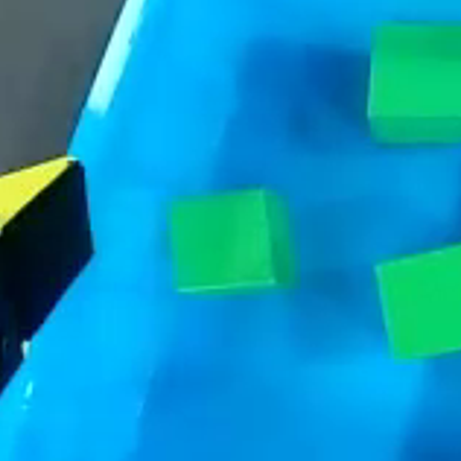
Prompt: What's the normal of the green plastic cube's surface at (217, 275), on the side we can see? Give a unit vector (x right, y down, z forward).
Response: [-0.32, 0.01, -0.95]

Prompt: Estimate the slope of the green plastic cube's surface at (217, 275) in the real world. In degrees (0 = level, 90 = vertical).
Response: 8 degrees

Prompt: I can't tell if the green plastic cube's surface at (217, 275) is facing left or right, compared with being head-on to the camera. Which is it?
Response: Left

